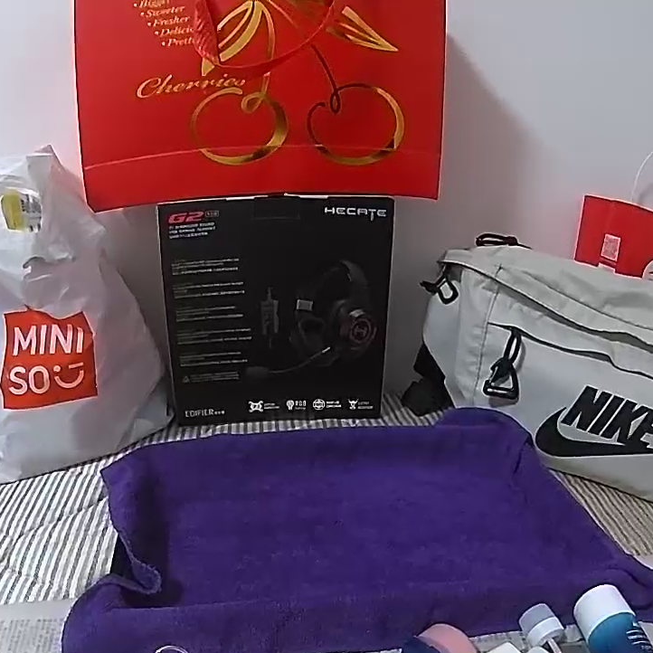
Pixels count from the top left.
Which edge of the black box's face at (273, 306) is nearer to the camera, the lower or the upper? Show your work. Normal (right, down, forward): x=0.12, y=0.27, z=-0.95
Result: upper
